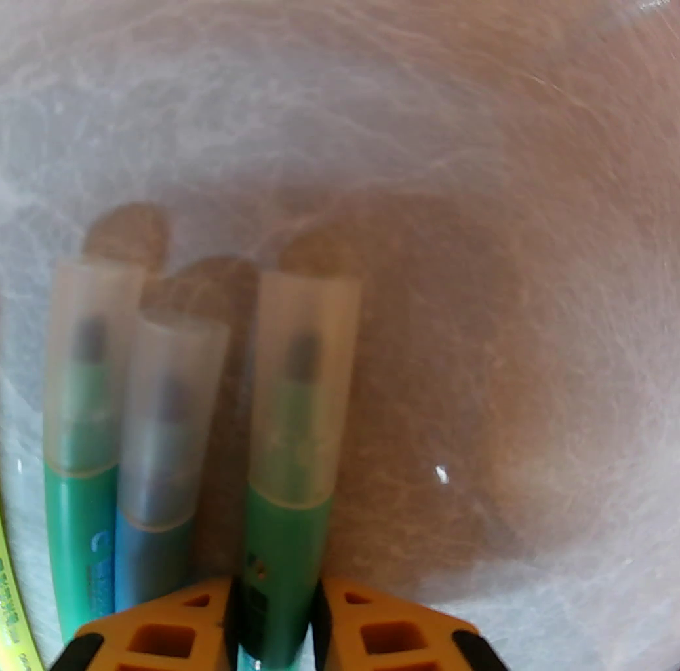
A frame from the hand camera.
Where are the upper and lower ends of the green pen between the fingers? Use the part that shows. x=313, y=274 and x=268, y=670
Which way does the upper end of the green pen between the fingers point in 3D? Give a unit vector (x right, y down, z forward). x=0.11, y=-0.98, z=-0.14
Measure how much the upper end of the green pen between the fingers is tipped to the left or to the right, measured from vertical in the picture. right by 7 degrees
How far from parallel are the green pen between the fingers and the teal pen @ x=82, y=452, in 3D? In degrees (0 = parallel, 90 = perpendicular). 6 degrees
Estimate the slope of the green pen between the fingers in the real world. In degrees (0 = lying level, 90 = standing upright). 4 degrees
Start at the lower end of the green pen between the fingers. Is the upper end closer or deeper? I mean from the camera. closer
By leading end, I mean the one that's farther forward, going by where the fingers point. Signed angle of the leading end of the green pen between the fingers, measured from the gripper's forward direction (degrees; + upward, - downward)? 75
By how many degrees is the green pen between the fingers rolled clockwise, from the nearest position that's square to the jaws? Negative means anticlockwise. 5
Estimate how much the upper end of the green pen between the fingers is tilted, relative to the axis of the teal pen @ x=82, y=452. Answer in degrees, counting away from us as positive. -5
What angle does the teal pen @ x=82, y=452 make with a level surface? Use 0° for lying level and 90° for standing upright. 8 degrees
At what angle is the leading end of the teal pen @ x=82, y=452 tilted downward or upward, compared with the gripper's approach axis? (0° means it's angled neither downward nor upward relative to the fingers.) up by 71 degrees
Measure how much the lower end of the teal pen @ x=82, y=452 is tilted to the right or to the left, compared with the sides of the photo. left by 1 degree
